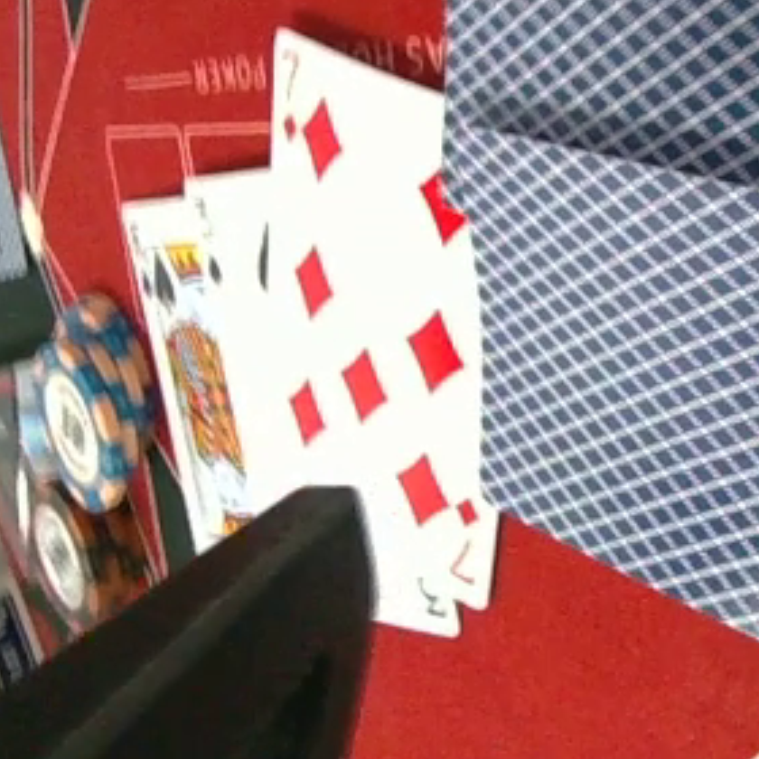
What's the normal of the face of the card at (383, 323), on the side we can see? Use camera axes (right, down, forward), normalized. (-0.78, 0.31, -0.54)
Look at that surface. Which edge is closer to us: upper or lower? upper
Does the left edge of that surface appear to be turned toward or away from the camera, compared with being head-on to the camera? away
